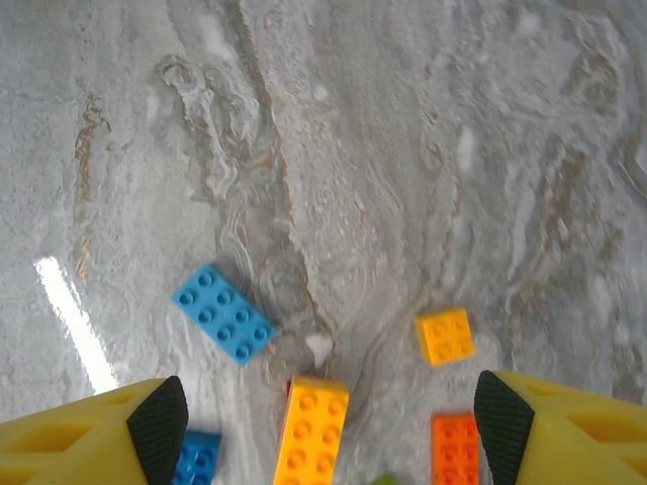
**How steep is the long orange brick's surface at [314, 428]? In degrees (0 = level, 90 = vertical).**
2 degrees

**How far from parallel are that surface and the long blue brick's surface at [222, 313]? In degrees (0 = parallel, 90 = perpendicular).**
1 degree

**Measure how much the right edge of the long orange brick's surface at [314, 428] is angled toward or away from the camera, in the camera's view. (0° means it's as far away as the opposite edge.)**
7 degrees away from the camera

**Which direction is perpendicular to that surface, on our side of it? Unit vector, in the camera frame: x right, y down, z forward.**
(0.13, -0.05, -0.99)

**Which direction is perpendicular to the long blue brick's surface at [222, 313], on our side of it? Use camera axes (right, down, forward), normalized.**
(0.14, -0.04, -0.99)

